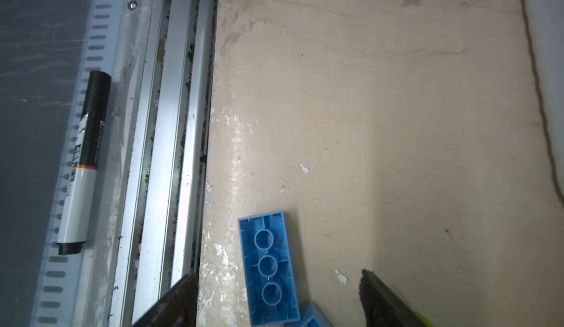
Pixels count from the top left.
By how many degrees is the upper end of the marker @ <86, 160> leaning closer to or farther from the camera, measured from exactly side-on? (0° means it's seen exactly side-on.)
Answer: farther by 9 degrees
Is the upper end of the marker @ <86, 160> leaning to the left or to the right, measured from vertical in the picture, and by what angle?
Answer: right by 9 degrees
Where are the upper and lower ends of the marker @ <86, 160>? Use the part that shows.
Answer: <100, 70> and <71, 254>
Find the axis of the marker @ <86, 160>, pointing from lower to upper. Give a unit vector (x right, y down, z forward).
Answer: [0.01, -0.98, 0.20]
